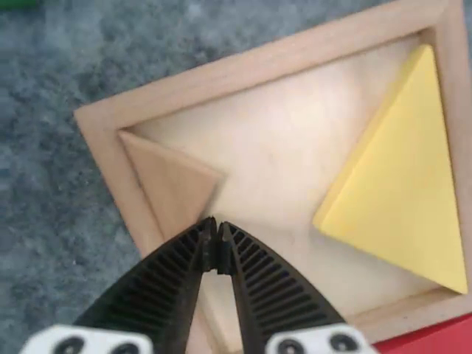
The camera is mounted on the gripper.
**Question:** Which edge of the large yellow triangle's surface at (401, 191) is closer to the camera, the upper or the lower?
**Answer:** Upper

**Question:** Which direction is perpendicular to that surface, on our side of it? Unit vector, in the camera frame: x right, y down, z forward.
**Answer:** x=0.03, y=0.26, z=-0.97

